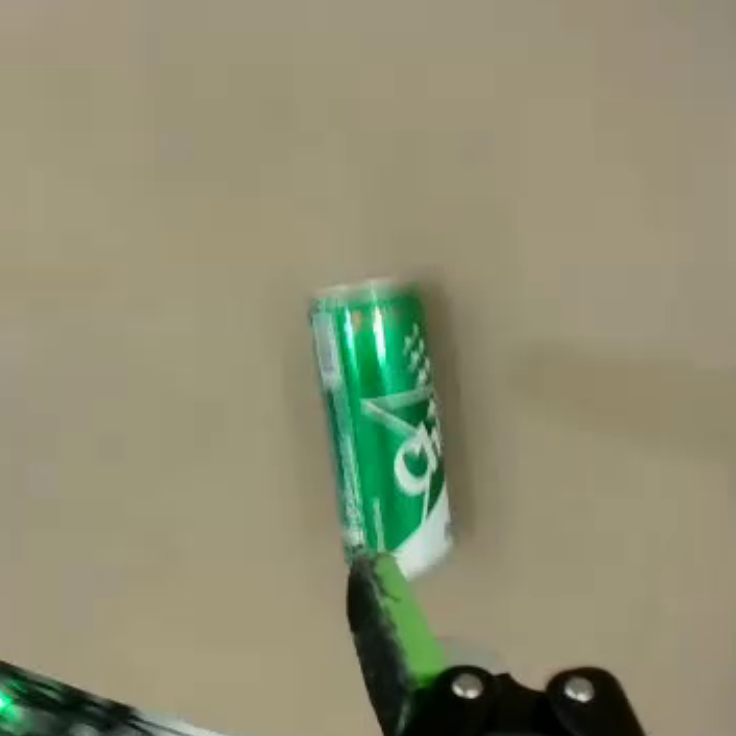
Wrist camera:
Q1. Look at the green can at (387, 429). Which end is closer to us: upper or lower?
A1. the upper end

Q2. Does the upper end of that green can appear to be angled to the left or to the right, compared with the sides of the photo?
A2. to the left

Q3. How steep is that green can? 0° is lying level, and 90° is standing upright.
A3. 1°

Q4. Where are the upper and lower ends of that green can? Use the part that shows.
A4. (362, 281) and (406, 577)

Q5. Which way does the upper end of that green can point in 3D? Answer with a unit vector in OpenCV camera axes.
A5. x=-0.16, y=-0.98, z=-0.11

